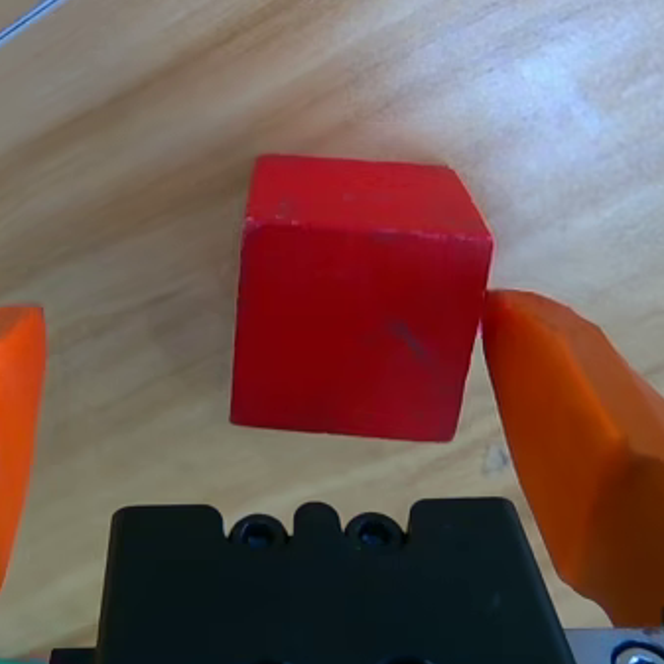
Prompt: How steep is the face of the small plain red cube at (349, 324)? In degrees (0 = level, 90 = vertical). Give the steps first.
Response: Normal (right, down, forward): (0.01, 0.48, -0.88)
Up: (0.03, 0.47, -0.88)
Result: 2°.

